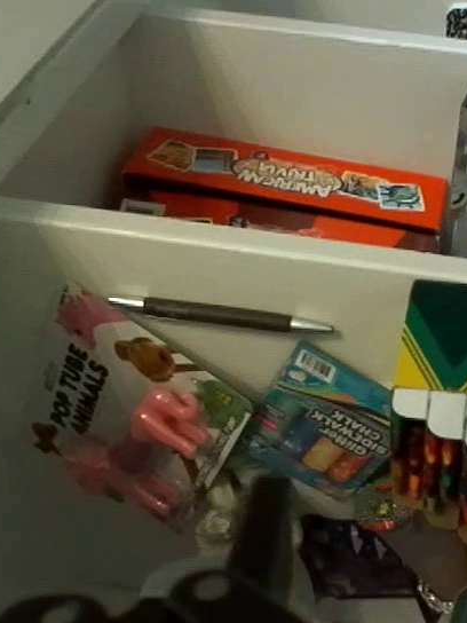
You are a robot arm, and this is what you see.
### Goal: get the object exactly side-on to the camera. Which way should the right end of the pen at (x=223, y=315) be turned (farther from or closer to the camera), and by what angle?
Turn it 14 degrees farther from the camera.

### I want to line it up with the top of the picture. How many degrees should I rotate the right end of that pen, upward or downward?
Turn it 7 degrees up.

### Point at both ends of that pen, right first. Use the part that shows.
(x=333, y=329) and (x=107, y=301)

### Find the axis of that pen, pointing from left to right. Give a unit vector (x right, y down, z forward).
x=0.97, y=0.11, z=-0.23

